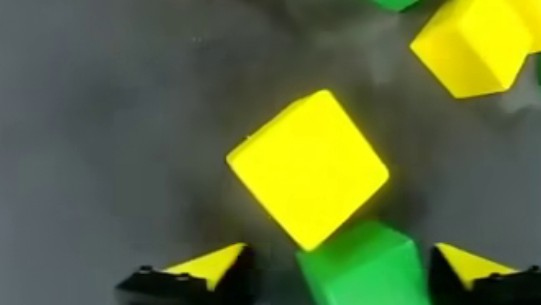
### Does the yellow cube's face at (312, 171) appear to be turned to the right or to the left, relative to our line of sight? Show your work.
Normal (right, down, forward): [0.10, 0.00, -1.00]
Result: to the right

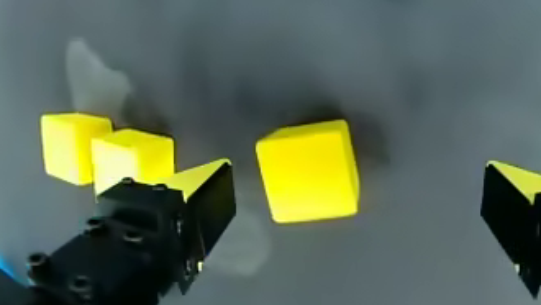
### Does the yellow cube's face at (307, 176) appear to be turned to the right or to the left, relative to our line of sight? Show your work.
Normal (right, down, forward): [-0.26, 0.21, -0.94]
Result: to the left

